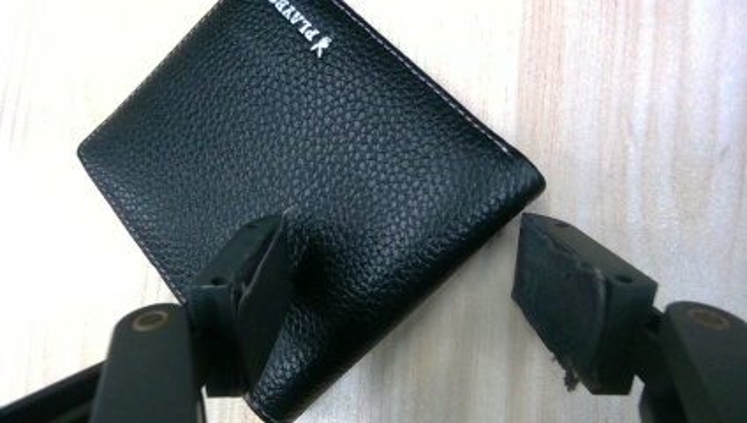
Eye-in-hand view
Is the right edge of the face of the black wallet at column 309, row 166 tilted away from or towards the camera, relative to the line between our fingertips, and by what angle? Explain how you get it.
Normal (right, down, forward): (-0.20, -0.11, -0.98)
Line between the fingertips: (1.00, 0.00, 0.00)
Result: towards the camera by 11 degrees
